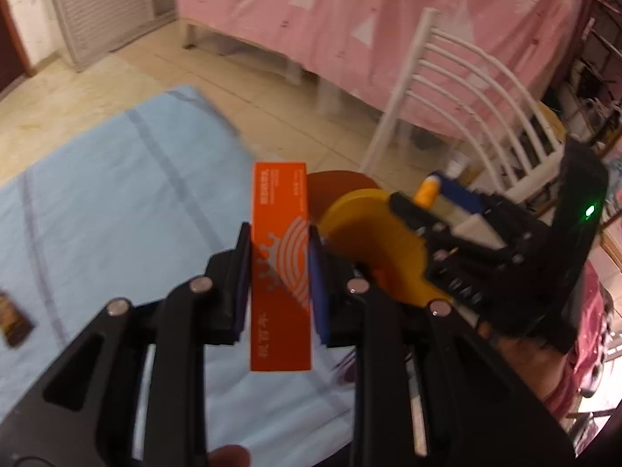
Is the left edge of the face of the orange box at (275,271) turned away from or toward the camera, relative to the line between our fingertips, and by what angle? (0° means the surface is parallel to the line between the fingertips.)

3 degrees toward the camera.

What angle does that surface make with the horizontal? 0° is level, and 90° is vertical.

9 degrees.

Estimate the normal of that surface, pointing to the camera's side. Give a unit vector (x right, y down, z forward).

[0.18, -0.24, -0.95]

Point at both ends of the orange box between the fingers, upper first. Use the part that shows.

(279,162) and (281,371)

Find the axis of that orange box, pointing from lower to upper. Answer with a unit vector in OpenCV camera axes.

[-0.05, -0.97, 0.23]

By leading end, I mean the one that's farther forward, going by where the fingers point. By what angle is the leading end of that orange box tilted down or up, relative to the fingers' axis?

48 degrees up.

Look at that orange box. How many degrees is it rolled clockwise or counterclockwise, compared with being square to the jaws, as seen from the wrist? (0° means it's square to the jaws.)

0 degrees.

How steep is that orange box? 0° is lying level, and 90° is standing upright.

9 degrees.

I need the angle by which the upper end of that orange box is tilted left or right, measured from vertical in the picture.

0 degrees.

